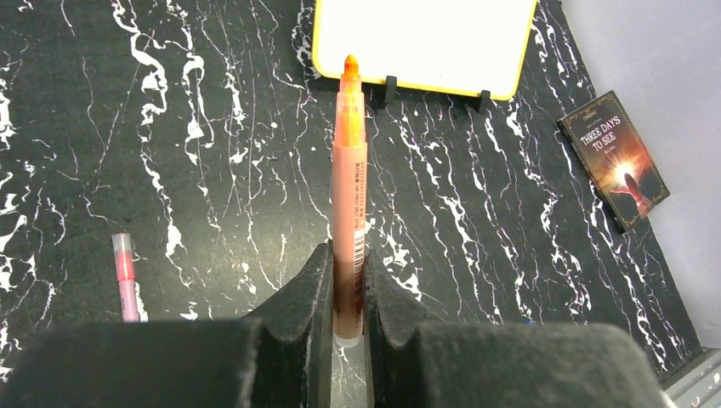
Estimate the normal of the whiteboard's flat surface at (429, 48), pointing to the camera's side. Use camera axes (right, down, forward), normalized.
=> [0.41, 0.27, -0.87]
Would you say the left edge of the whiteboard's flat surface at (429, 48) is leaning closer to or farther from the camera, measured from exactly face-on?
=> closer to the camera
